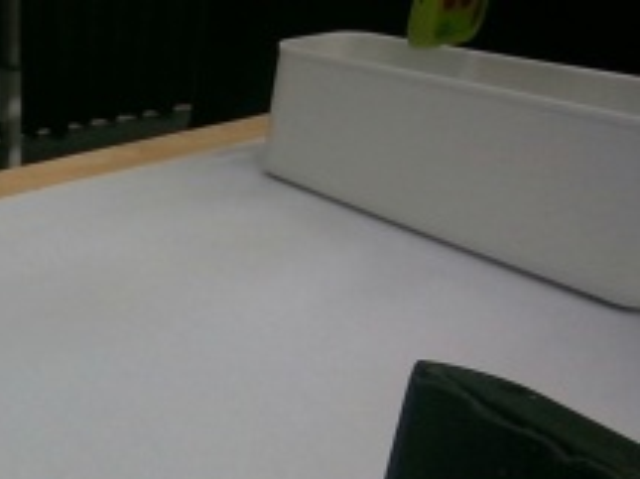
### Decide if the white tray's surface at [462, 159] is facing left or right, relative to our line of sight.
left

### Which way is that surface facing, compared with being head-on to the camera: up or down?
down

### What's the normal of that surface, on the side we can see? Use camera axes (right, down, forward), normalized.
(-0.57, 0.25, -0.78)

